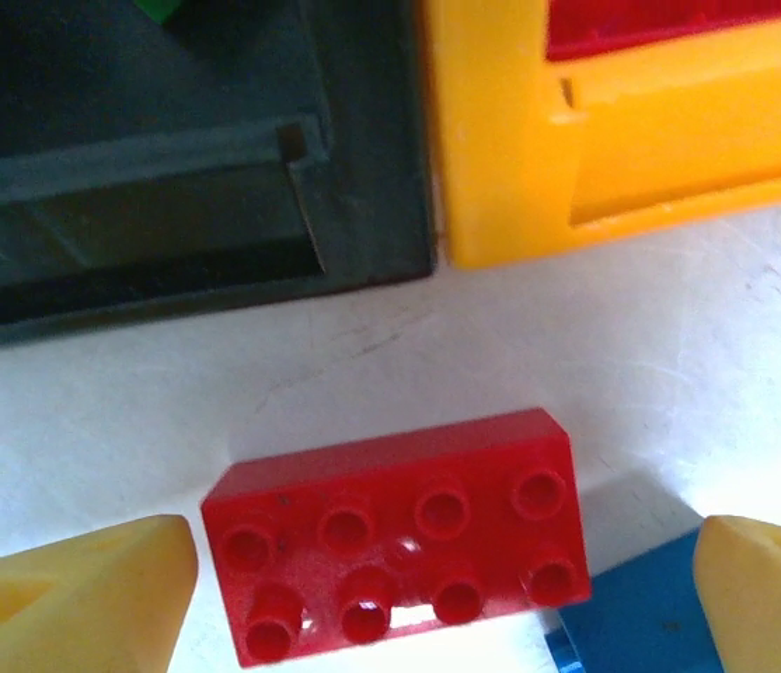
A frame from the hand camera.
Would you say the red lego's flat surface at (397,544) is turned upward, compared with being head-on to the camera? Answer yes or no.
No.
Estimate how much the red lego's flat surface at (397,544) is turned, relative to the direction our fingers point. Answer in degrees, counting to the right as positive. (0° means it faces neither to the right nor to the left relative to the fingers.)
4
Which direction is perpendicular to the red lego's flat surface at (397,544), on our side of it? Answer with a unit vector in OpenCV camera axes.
x=-0.02, y=0.07, z=-1.00
